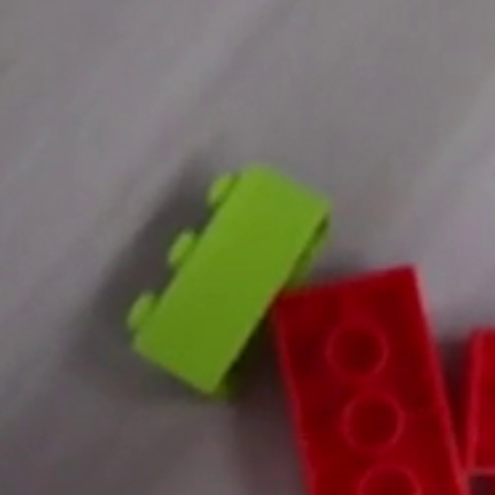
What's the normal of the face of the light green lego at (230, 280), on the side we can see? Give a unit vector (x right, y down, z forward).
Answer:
[-0.06, -0.19, -0.98]
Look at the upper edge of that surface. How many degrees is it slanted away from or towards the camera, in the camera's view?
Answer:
9° away from the camera
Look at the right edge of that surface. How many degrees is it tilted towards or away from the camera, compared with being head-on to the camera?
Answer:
4° towards the camera
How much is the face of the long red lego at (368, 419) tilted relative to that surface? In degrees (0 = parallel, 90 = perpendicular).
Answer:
3°
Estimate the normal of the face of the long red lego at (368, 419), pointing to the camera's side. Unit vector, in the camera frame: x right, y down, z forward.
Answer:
[-0.11, -0.20, -0.97]
